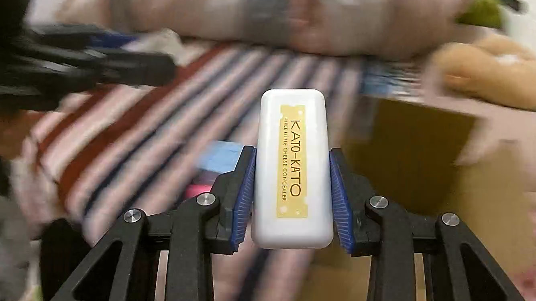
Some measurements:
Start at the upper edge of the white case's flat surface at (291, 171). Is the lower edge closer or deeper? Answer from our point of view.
closer
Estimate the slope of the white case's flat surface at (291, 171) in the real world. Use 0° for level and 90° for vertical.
15°
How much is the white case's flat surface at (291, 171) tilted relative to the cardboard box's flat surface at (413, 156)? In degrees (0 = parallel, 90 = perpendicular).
75°
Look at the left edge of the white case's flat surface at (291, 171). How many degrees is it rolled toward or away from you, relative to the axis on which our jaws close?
away by 2°
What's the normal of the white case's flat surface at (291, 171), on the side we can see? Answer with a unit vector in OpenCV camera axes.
[-0.11, -0.46, -0.88]
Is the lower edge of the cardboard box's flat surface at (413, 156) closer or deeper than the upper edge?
deeper
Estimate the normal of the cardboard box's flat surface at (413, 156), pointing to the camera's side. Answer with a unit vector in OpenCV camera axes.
[-0.47, 0.66, -0.59]
